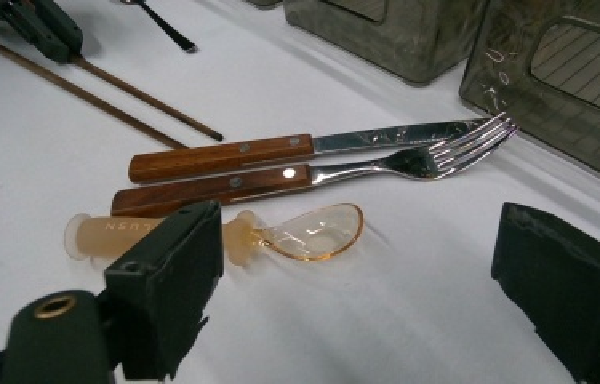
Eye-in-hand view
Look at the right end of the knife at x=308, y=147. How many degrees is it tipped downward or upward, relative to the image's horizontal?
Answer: 7° up
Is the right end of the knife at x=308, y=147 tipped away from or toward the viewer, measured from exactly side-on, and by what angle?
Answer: 5° away
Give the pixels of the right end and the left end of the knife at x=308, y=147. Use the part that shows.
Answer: x=486, y=125 and x=127, y=169
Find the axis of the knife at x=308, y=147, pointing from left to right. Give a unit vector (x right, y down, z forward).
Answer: x=0.99, y=-0.13, z=0.03
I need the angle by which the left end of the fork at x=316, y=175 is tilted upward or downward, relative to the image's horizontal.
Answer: 8° down
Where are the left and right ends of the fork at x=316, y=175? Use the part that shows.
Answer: x=110, y=204 and x=520, y=147
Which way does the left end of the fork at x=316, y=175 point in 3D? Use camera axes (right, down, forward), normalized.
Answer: x=-0.99, y=0.14, z=-0.03
